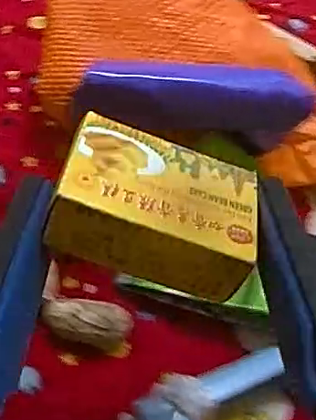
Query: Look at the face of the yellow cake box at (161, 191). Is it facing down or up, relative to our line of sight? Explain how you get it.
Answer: Normal (right, down, forward): x=0.31, y=-0.57, z=-0.76
Result: up
